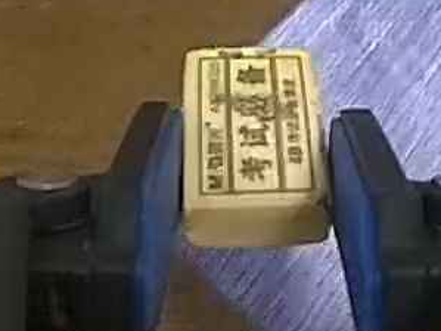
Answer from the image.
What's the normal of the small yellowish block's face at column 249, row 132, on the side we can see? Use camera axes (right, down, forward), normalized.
[-0.07, -0.71, -0.70]
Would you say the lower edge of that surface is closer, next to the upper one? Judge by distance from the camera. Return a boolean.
True
